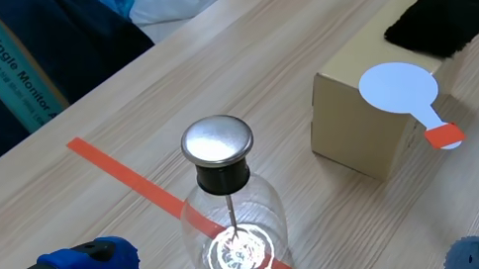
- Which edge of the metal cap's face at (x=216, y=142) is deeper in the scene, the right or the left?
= the left edge
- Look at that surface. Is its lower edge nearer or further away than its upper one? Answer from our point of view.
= nearer
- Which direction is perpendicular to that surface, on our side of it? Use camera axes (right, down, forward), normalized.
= (-0.10, -0.73, -0.68)
